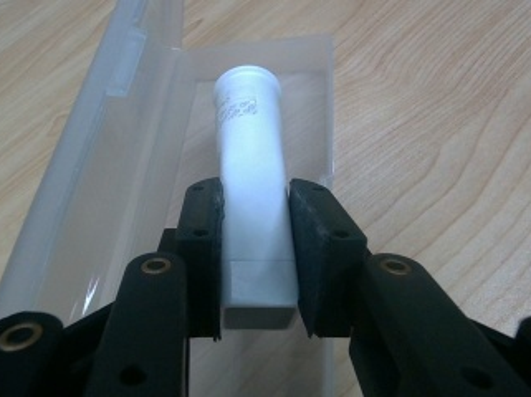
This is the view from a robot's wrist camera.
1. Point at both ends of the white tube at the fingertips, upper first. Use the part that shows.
[244, 66] and [263, 328]
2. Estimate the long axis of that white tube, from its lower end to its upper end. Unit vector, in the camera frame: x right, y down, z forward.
x=-0.08, y=-0.87, z=0.49
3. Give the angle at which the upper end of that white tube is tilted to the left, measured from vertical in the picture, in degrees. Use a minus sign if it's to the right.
4
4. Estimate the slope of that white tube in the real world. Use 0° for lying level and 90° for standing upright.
1 deg
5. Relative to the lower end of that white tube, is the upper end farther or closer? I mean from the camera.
farther
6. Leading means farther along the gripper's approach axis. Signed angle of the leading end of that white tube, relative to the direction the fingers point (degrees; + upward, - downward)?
43
